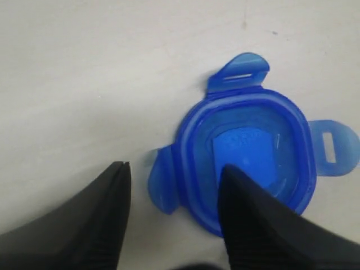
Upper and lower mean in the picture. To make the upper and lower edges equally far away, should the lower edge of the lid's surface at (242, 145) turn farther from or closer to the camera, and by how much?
Turn it 6° closer to the camera.

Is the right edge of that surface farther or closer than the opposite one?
Farther.

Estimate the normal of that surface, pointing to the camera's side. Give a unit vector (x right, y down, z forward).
(0.22, 0.06, -0.97)

